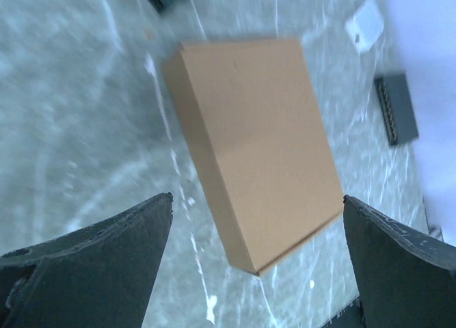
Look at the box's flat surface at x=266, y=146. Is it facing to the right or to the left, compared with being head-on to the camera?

right

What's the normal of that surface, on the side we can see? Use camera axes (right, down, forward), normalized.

(0.51, -0.10, -0.85)

